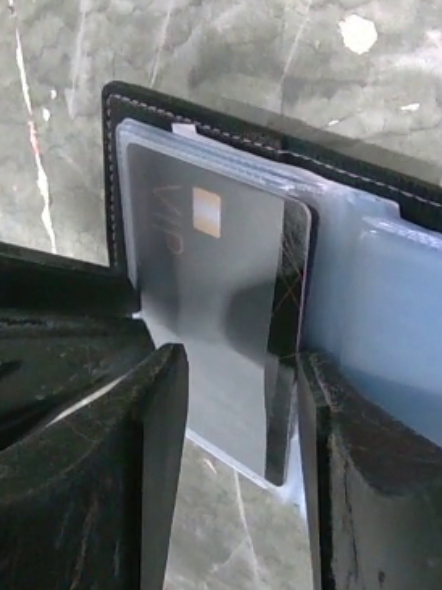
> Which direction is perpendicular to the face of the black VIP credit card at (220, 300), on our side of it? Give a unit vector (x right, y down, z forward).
[-0.66, 0.39, -0.64]
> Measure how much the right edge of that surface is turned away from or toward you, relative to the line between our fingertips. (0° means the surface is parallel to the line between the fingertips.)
38° toward
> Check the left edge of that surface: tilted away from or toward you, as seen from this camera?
Away
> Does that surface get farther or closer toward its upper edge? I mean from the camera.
Closer
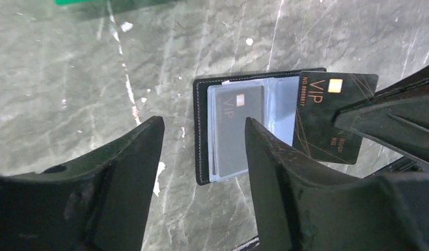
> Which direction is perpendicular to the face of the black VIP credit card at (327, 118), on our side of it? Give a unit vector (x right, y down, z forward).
[-0.16, 0.54, -0.83]
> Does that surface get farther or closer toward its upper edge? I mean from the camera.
Closer
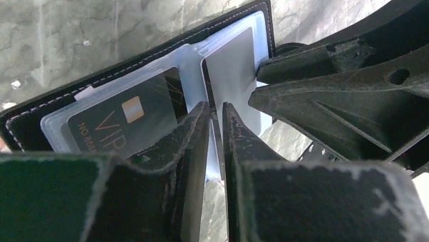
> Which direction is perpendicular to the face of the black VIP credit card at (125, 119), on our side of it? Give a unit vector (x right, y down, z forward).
[0.65, 0.28, -0.70]
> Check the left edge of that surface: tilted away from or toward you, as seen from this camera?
Toward
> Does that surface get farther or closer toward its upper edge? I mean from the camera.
Closer
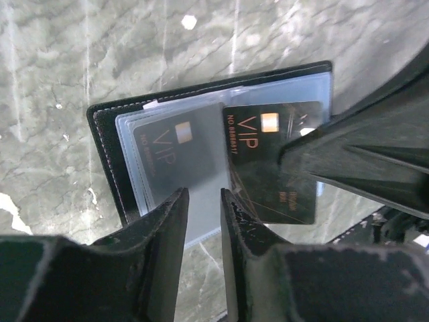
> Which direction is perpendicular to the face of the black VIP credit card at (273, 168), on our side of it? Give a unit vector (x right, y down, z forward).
[0.00, 0.43, -0.90]
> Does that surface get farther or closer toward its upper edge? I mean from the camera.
Closer
